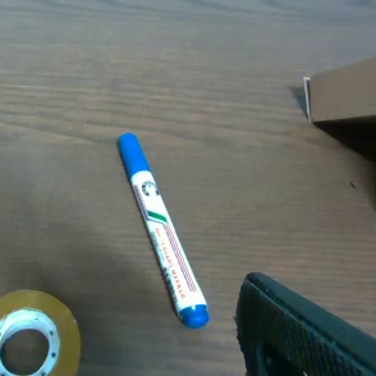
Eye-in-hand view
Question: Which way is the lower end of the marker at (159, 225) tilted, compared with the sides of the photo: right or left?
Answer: Right

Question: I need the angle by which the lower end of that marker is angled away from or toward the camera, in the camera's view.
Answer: Toward the camera by 31°

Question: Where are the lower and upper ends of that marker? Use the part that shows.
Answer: (198, 328) and (125, 134)

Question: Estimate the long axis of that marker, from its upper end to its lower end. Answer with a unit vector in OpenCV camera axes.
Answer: x=0.33, y=0.77, z=-0.55

